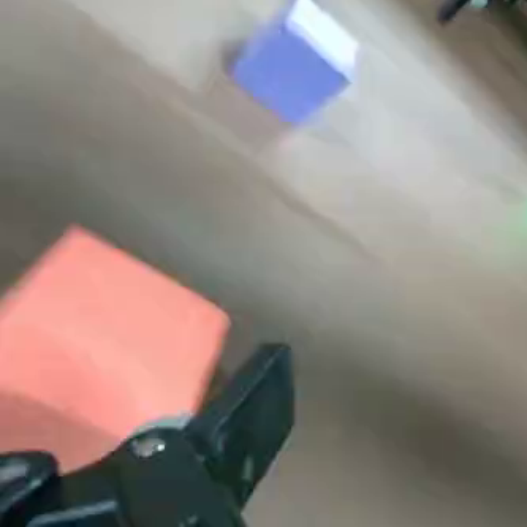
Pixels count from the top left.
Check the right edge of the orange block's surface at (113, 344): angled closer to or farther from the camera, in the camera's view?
Farther
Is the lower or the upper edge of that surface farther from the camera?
Upper
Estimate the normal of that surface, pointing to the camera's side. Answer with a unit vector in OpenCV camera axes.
x=0.56, y=-0.48, z=-0.68
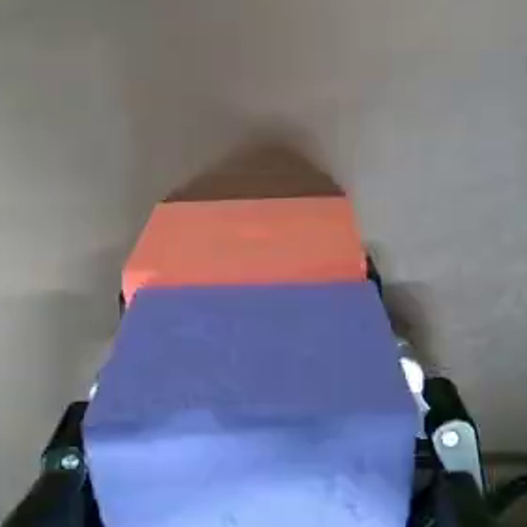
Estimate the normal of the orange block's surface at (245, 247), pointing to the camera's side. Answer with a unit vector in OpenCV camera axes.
x=-0.02, y=-0.93, z=-0.37
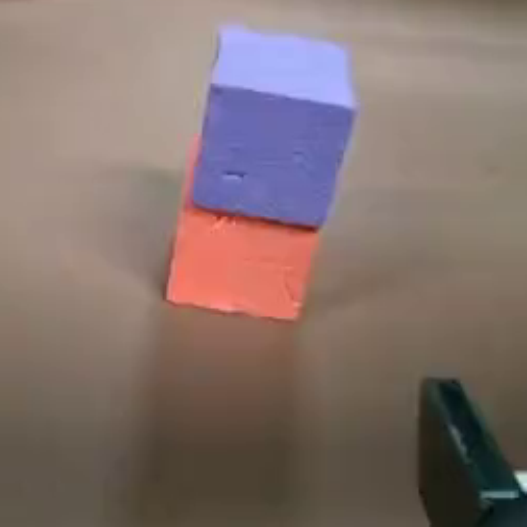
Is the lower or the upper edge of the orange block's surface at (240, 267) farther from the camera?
Lower
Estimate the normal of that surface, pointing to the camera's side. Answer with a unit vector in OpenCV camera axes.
x=-0.03, y=0.65, z=-0.76
